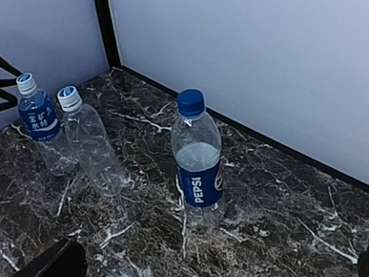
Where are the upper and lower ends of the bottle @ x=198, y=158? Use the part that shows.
x=190, y=89 and x=206, y=228
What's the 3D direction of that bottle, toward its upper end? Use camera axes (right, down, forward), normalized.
x=-0.11, y=-0.80, z=-0.59
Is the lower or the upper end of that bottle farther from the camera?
lower
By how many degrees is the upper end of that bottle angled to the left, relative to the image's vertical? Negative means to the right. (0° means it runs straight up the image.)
7
